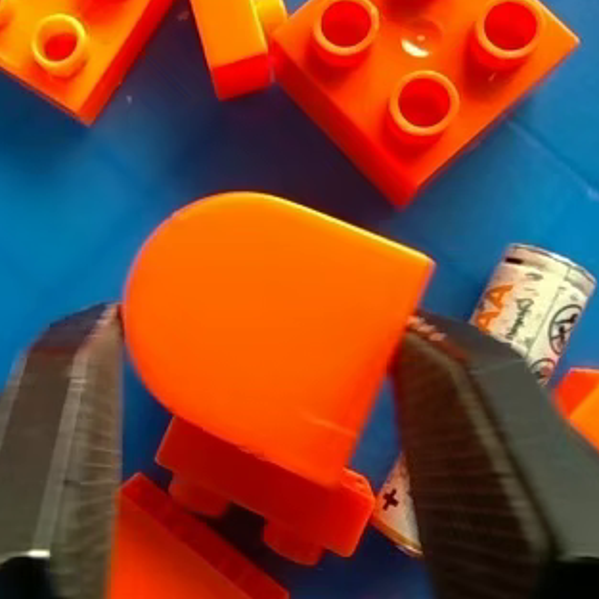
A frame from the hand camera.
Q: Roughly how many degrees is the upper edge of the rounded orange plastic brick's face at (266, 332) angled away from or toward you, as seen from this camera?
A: 4 degrees toward me
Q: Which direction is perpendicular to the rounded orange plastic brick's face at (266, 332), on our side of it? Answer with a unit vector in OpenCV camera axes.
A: [0.01, 0.03, -1.00]
